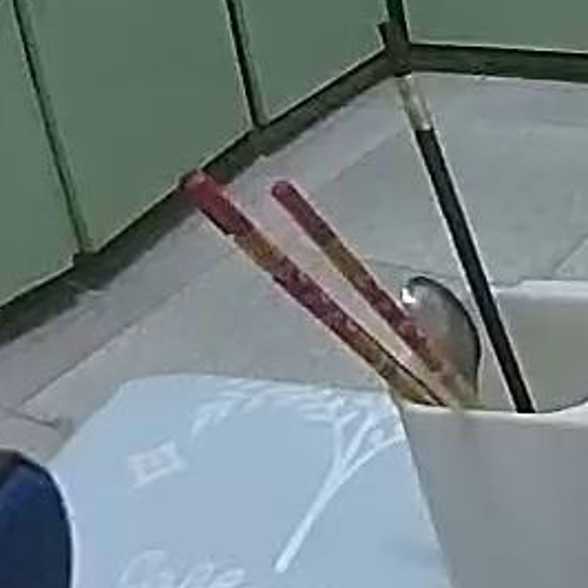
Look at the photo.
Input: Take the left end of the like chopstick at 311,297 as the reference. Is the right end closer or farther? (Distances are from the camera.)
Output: farther
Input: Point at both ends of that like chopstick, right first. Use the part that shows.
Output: 438,413 and 186,177
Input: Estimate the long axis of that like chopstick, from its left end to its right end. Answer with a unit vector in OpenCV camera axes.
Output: (0.63, 0.58, 0.52)
